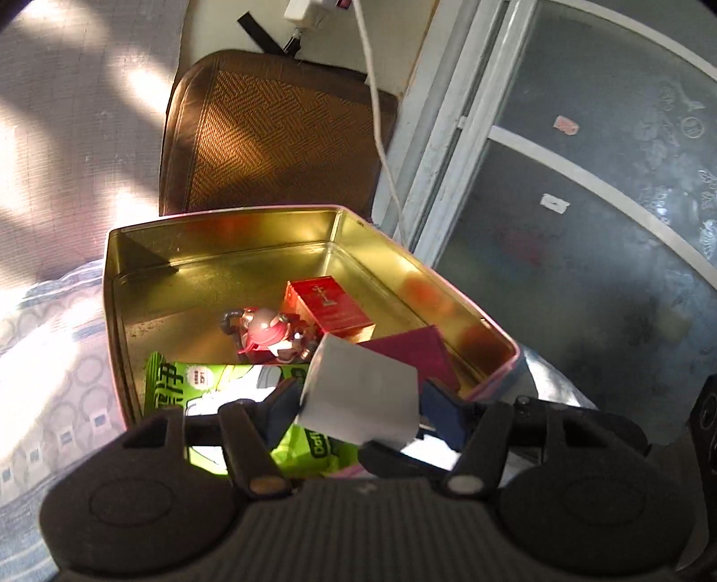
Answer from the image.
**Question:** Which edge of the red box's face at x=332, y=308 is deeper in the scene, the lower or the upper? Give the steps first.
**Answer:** Normal (right, down, forward): [0.26, -0.80, -0.53]
Result: upper

